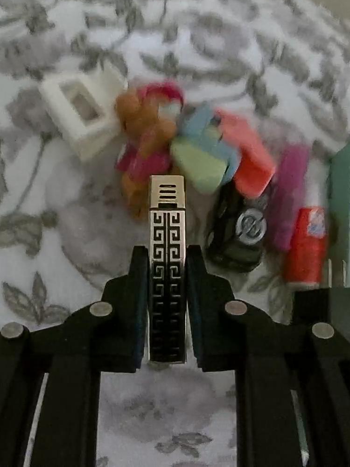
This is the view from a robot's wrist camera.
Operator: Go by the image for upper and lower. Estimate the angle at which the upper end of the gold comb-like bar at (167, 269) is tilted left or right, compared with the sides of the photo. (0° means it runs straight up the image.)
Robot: 2 deg right
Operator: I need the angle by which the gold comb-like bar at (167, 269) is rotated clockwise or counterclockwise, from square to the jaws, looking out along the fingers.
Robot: 2 deg clockwise
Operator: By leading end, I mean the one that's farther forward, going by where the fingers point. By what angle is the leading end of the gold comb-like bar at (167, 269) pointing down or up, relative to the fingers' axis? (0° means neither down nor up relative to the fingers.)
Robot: 54 deg up
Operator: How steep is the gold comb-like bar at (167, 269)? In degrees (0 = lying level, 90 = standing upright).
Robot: 0 deg
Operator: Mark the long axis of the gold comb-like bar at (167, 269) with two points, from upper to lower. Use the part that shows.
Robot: (170, 175) and (164, 362)
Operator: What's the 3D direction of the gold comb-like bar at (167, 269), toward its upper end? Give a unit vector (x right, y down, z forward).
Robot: [0.02, -0.98, 0.18]
